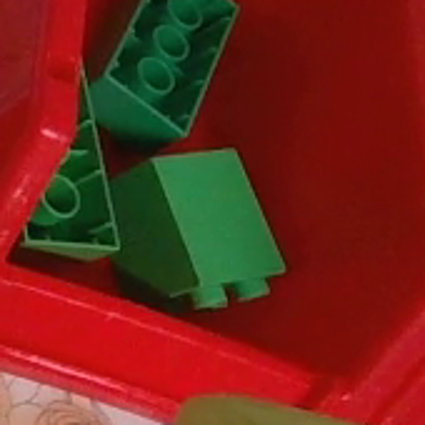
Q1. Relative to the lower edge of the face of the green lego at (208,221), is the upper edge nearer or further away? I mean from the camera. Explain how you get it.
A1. Normal (right, down, forward): x=0.63, y=-0.31, z=-0.71
Result: further away

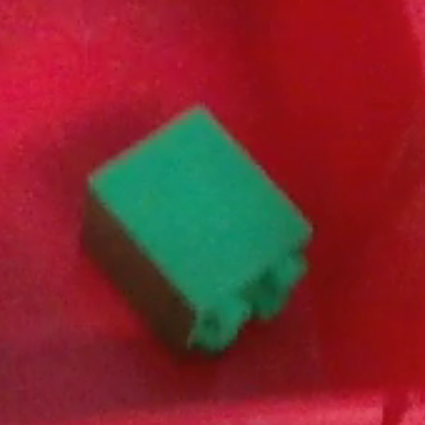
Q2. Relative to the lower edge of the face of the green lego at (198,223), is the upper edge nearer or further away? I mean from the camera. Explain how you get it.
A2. Normal (right, down, forward): x=0.14, y=-0.45, z=-0.88
Result: further away

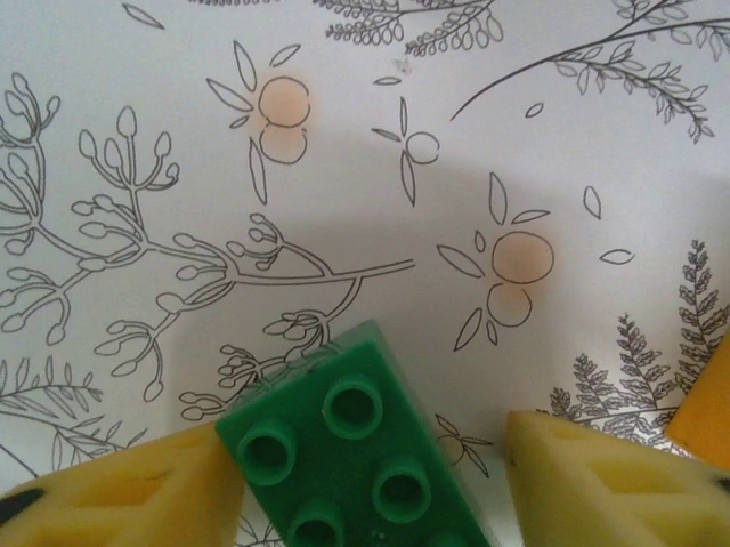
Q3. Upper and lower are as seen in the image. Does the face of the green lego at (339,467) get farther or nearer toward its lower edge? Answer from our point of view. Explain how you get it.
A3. Normal (right, down, forward): x=-0.03, y=0.09, z=-1.00
Result: farther

